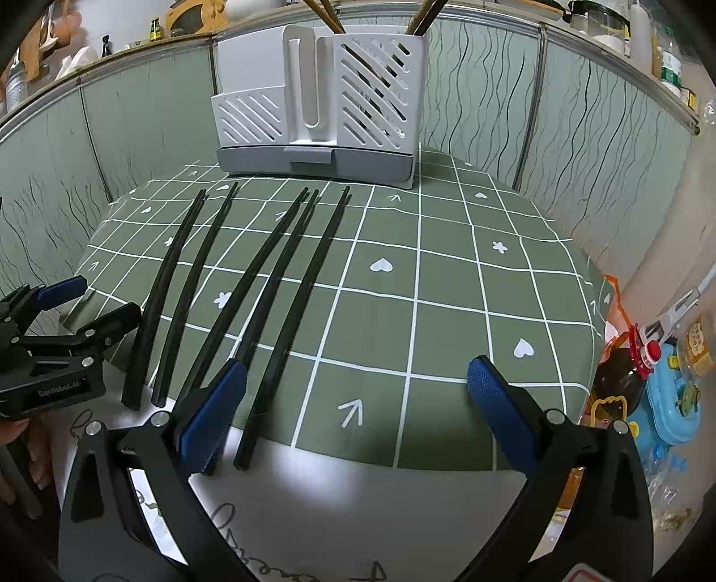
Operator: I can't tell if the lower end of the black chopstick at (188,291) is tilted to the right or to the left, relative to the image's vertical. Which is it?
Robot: To the left
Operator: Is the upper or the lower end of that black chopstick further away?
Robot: The upper end
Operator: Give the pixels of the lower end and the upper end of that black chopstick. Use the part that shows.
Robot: (158,407) and (238,182)
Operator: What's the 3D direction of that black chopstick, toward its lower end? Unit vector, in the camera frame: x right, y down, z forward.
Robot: x=0.10, y=0.75, z=-0.65
